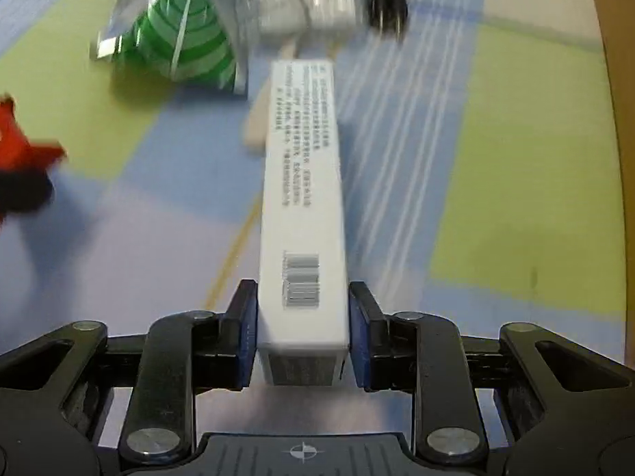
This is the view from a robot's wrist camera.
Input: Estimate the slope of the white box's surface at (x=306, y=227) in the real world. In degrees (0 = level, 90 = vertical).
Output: 7 deg
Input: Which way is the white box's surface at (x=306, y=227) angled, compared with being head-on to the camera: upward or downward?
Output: upward
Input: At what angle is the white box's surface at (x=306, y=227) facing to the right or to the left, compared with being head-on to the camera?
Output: 0 deg
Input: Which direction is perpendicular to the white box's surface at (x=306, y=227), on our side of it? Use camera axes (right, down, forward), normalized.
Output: [0.02, -0.57, -0.82]
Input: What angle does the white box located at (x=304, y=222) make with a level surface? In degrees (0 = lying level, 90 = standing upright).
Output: 6 deg
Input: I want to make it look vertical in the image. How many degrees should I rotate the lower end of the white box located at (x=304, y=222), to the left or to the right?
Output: 0 deg
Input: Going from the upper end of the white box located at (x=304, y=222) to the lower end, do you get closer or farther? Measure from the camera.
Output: closer
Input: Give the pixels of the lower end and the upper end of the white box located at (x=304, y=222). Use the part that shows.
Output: (x=303, y=385) and (x=304, y=59)
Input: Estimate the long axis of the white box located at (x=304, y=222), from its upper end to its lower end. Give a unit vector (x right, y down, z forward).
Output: [0.01, 0.82, -0.57]
